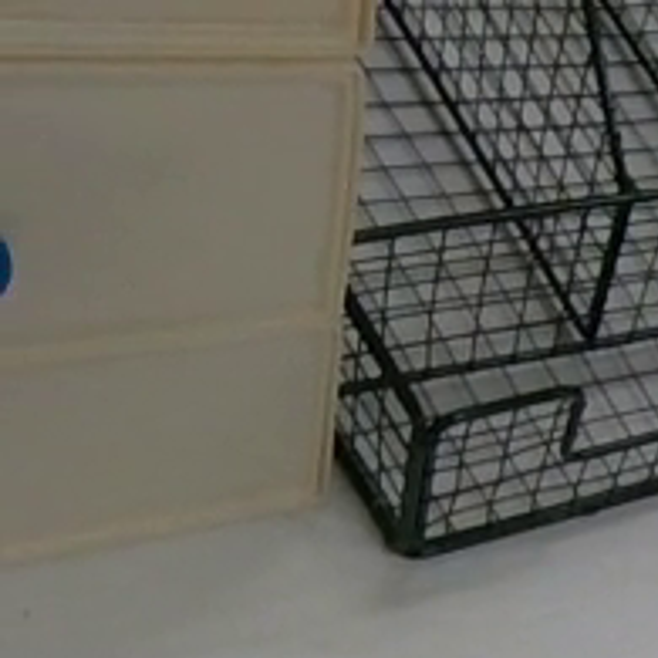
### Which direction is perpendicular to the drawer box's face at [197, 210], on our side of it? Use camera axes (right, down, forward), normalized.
(0.33, 0.75, -0.58)

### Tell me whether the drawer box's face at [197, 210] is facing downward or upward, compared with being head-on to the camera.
down

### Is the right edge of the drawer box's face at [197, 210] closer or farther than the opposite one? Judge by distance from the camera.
farther

